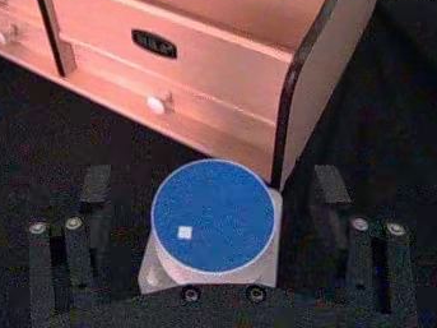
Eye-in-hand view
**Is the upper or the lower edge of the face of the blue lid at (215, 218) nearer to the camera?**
The lower edge.

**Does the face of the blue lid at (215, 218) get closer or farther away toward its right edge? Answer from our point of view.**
Closer.

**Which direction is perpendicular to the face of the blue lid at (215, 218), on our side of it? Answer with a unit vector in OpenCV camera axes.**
[-0.14, -0.46, -0.88]

